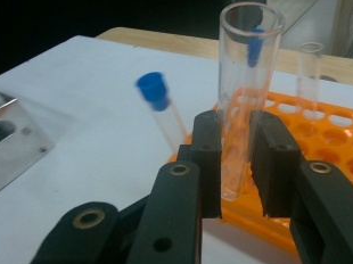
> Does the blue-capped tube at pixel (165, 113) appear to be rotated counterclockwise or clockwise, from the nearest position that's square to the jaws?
counterclockwise
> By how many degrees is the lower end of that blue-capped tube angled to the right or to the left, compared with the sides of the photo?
to the right by 27 degrees
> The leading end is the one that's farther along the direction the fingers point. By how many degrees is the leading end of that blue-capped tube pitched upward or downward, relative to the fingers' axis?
downward by 58 degrees
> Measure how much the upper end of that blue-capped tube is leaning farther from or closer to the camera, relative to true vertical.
closer to the camera by 4 degrees
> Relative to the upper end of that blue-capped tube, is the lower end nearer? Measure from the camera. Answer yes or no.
no
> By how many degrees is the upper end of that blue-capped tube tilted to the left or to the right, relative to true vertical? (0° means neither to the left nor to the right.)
to the left by 5 degrees
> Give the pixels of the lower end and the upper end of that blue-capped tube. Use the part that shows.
(183, 149) and (145, 74)
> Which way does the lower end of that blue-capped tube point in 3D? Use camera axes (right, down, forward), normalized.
x=0.31, y=0.63, z=0.71
